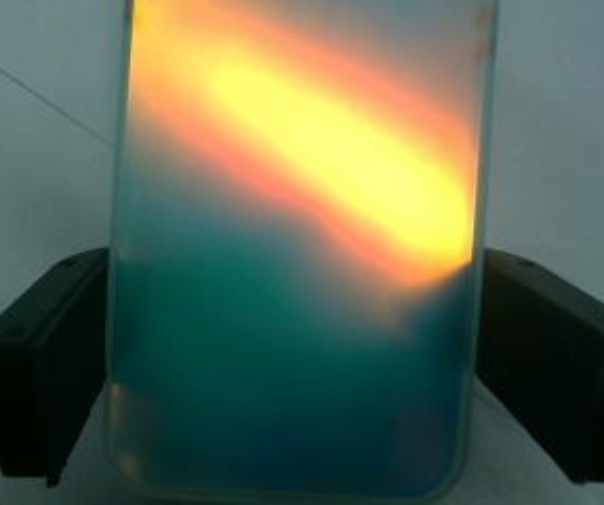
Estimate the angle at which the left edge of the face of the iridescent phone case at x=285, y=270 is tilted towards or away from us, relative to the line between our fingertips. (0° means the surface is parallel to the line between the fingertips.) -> 1 deg away
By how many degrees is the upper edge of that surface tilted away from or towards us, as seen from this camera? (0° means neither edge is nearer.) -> 0 deg
